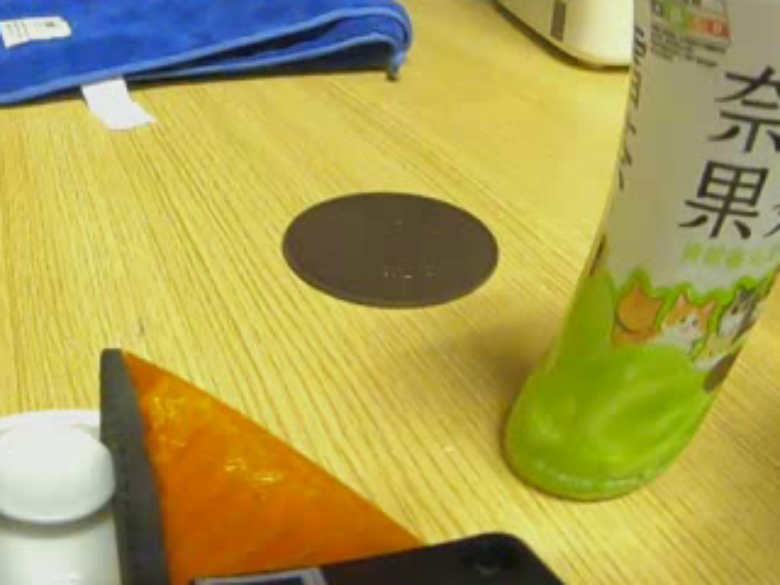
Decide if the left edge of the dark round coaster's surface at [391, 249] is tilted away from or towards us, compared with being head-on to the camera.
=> towards
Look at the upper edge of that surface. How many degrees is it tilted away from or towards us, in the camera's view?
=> away by 54 degrees
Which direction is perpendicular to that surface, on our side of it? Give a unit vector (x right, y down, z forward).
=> [0.10, -0.77, -0.63]
